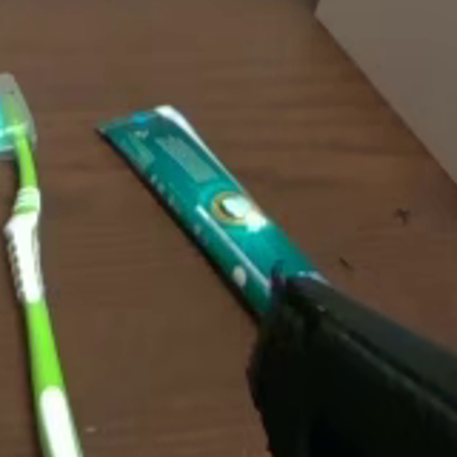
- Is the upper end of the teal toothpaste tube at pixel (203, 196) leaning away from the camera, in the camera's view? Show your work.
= Ends: upper (124, 104); lower (290, 296)
Axis, lower to upper (right, down, forward): (-0.50, -0.63, 0.59)
Result: yes
